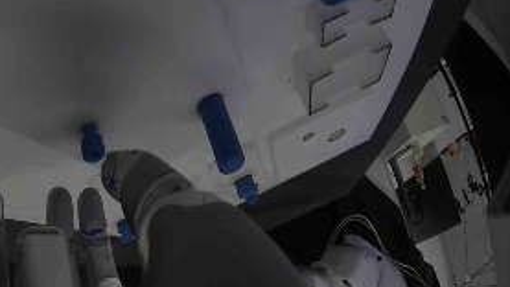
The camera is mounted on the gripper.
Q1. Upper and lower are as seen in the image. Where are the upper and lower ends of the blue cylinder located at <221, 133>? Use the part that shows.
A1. <208, 96> and <234, 171>

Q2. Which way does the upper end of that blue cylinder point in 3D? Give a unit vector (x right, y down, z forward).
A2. (-0.38, -0.86, 0.33)

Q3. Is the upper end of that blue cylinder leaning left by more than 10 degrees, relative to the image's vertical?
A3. yes

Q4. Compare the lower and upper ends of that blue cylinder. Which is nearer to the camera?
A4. the lower end

